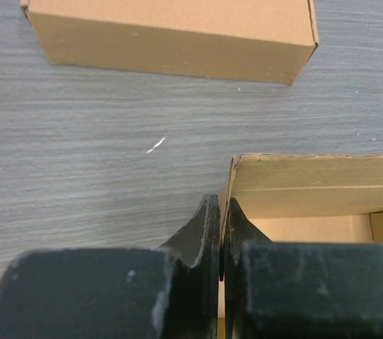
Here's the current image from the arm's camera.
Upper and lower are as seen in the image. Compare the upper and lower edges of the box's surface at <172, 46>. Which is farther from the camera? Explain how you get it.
Normal (right, down, forward): [0.02, 0.94, -0.33]
Result: Lower
